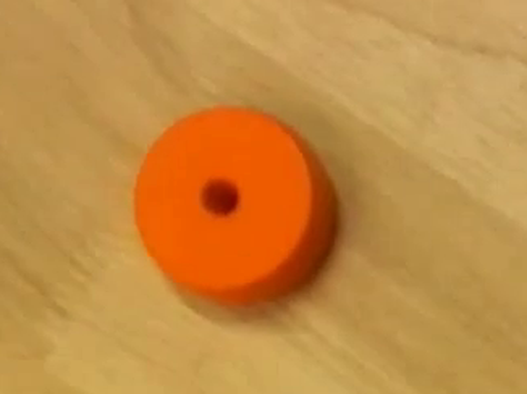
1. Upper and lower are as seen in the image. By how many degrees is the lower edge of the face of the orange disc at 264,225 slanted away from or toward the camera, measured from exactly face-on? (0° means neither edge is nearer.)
17° toward
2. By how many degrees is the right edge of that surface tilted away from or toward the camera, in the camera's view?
25° toward
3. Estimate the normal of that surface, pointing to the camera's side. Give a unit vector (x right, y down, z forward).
(-0.40, -0.29, -0.87)
